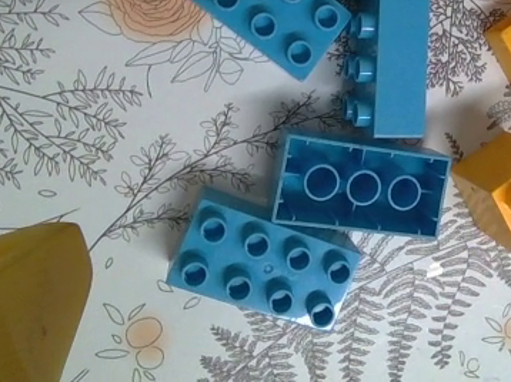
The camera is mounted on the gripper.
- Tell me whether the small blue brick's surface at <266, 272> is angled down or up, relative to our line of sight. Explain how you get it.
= Normal (right, down, forward): (0.09, 0.23, -0.97)
Result: down
